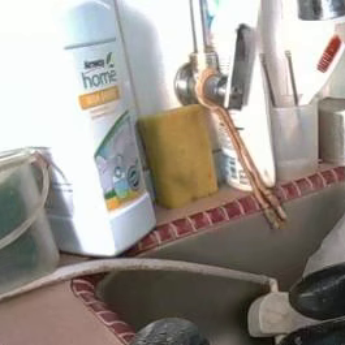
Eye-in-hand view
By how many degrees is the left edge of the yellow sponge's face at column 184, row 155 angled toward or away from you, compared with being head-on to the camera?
toward me by 29°
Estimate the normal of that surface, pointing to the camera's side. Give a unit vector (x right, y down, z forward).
(0.47, 0.09, -0.88)
